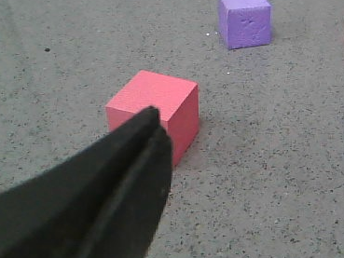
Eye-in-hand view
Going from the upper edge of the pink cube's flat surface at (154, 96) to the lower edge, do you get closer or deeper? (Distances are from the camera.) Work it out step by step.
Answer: Normal (right, down, forward): x=-0.07, y=-0.75, z=-0.65
Result: Closer.
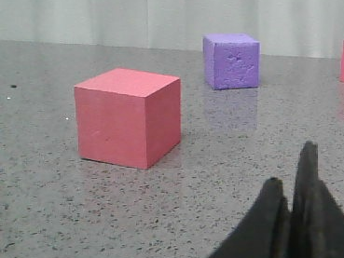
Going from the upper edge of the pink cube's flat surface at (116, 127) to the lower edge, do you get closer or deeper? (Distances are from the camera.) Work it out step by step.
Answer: Normal (right, down, forward): x=-0.46, y=0.35, z=-0.81
Result: Deeper.
